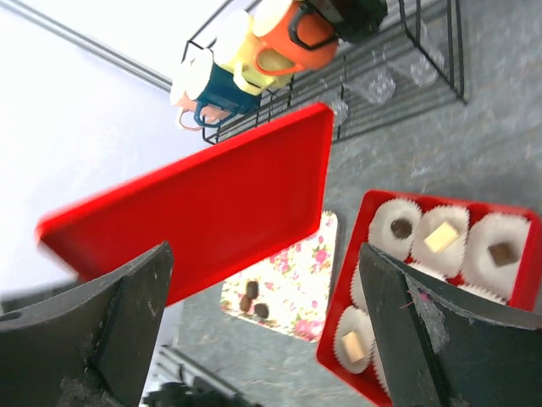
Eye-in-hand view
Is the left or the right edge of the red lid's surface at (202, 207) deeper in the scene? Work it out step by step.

Normal (right, down, forward): x=0.49, y=0.65, z=-0.58
Result: Right

